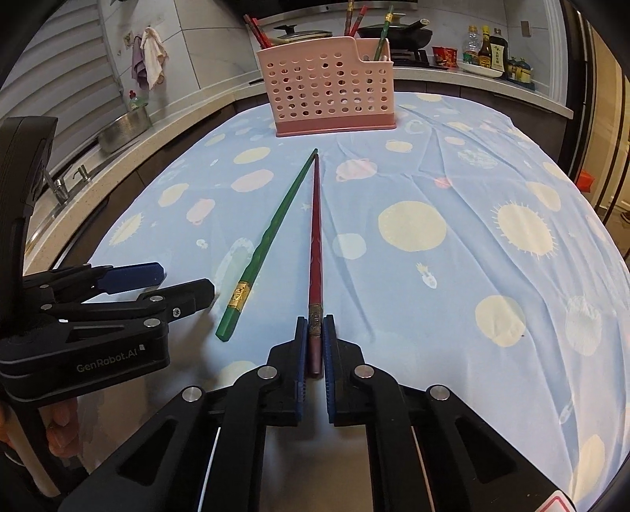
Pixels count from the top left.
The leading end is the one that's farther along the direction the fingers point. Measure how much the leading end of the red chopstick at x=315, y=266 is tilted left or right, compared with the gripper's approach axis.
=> 0 deg
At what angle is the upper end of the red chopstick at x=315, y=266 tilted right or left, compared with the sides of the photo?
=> right by 1 deg
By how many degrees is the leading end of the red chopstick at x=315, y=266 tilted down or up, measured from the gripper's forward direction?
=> up by 33 deg
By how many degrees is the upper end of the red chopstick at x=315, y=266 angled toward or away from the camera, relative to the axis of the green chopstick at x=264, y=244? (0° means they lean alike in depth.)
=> away from the camera by 5 deg
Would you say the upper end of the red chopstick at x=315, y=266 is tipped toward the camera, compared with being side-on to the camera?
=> no
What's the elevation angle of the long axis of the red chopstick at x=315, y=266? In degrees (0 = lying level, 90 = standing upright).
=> 2 deg
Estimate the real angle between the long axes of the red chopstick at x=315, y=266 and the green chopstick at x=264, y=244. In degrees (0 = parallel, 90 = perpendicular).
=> 13 deg
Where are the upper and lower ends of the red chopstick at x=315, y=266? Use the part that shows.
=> x=317, y=153 and x=314, y=378
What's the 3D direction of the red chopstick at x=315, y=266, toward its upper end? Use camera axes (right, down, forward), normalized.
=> x=0.01, y=-0.72, z=0.70
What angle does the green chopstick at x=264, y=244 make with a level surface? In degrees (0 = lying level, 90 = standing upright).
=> 1 deg
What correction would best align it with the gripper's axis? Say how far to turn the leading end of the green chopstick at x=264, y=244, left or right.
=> turn it left by 16 deg
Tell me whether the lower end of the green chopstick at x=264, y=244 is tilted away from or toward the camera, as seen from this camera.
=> toward the camera
